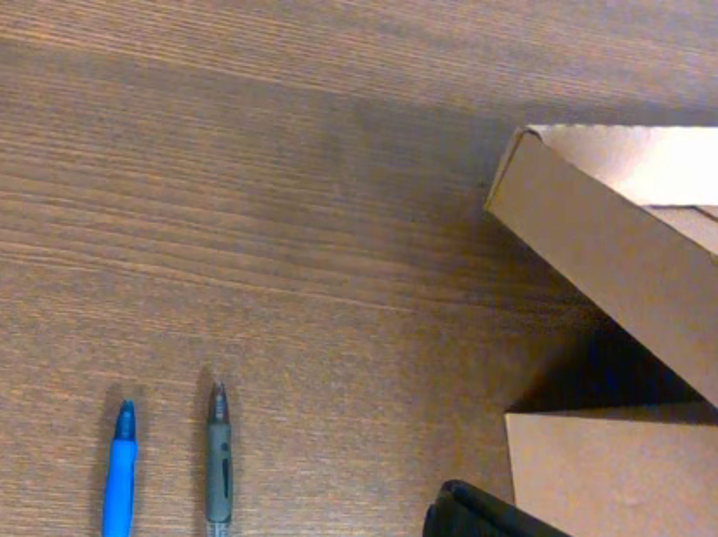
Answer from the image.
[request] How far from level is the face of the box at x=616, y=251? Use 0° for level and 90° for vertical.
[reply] 89 degrees
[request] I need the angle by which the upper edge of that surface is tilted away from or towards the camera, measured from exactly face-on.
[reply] 1 degree towards the camera
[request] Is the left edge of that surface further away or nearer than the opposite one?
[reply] further away
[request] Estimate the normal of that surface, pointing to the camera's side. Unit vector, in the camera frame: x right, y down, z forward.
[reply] (-0.90, 0.03, -0.43)
